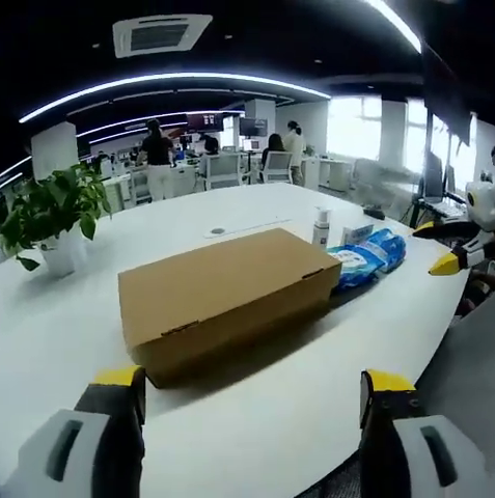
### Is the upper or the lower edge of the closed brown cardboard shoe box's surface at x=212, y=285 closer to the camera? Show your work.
Normal (right, down, forward): x=-0.03, y=-0.89, z=-0.46
Result: the lower edge

